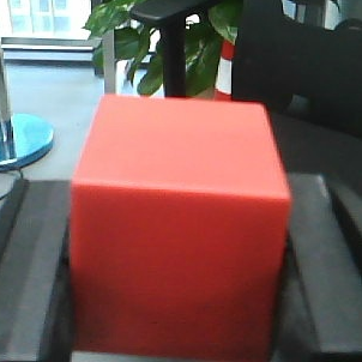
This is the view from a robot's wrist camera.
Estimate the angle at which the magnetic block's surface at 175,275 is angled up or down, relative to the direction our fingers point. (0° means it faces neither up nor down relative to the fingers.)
1° down
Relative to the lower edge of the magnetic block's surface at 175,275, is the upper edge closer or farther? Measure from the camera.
closer
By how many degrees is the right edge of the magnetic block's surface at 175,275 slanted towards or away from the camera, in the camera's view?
0°
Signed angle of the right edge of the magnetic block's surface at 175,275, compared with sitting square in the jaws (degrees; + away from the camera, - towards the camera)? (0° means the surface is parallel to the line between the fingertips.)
-2
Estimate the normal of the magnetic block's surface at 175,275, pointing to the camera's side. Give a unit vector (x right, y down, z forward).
(0.00, 0.57, -0.82)
